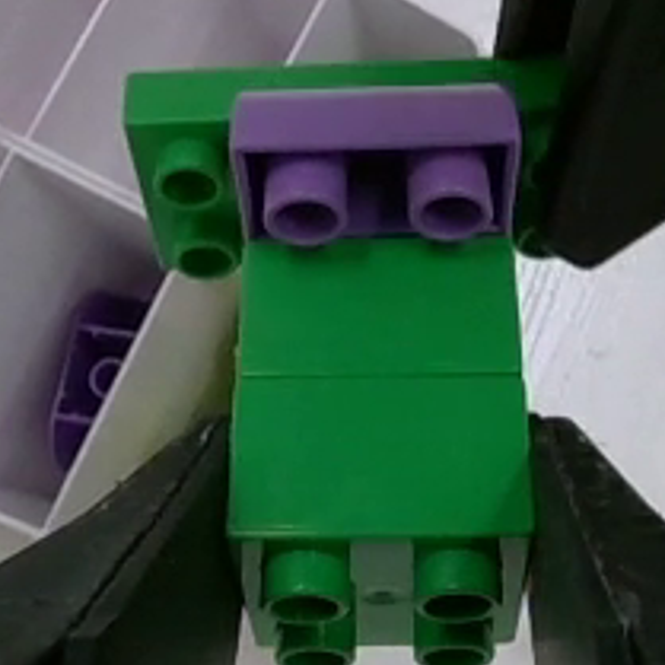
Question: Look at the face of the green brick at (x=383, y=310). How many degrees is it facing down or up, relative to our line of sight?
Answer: up by 32 degrees

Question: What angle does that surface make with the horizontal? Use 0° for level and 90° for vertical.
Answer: 19 degrees

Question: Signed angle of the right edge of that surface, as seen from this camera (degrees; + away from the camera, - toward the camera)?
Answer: -2

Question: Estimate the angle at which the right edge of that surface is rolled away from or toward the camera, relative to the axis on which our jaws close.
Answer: away by 1 degree

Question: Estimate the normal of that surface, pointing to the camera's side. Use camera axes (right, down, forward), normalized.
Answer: x=-0.06, y=-0.51, z=-0.86

